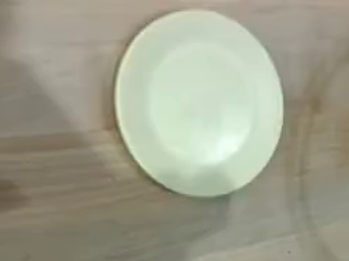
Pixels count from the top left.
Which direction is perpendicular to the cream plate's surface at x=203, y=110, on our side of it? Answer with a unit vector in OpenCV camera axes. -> x=0.38, y=0.03, z=-0.93
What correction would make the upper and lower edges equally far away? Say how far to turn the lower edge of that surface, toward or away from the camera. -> 0 degrees
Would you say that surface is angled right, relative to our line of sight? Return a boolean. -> True
